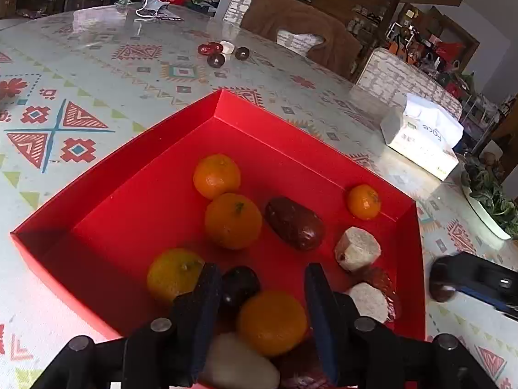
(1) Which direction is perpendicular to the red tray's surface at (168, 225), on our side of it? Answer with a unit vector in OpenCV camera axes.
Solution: [0.35, -0.67, -0.65]
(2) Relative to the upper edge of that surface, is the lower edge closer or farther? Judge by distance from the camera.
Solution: Closer
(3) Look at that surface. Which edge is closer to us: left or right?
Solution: The left edge
